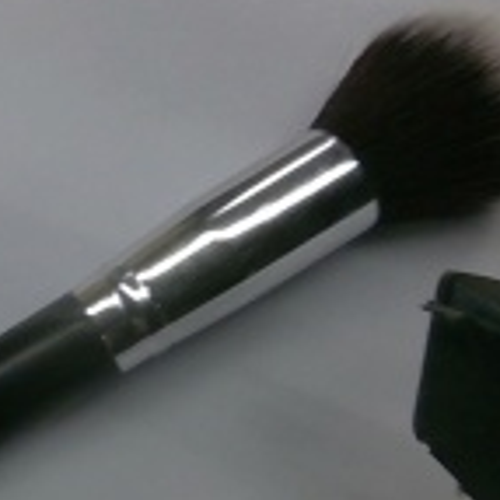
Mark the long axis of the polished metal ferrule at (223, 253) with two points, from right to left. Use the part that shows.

(361, 167) and (97, 333)

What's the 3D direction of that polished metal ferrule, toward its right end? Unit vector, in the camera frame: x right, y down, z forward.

x=0.81, y=-0.53, z=0.25

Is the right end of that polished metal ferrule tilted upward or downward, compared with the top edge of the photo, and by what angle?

32° upward.

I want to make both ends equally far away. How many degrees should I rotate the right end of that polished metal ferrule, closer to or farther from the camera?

Turn it 13° closer to the camera.

